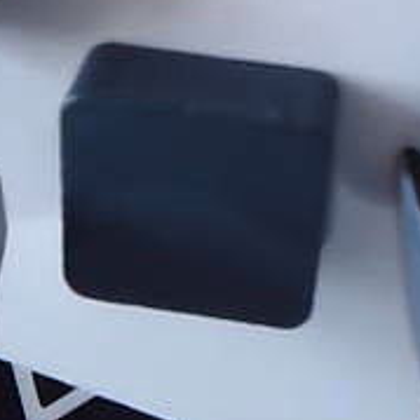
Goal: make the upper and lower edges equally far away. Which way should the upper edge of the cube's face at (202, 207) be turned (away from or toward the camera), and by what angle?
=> turn it 37° away from the camera
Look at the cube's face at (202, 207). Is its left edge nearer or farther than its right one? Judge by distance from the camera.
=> farther
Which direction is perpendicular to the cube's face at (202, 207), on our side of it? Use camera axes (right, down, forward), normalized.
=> [-0.17, 0.60, -0.78]
